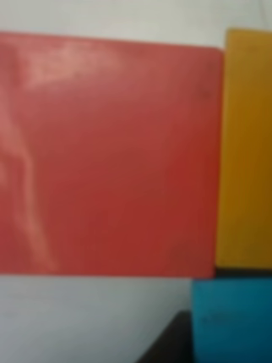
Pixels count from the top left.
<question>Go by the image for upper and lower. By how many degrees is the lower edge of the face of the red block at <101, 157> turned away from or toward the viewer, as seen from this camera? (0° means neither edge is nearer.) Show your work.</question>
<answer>Normal (right, down, forward): (-0.21, 0.15, -0.97)
Result: Away from the viewer by 6 degrees.</answer>
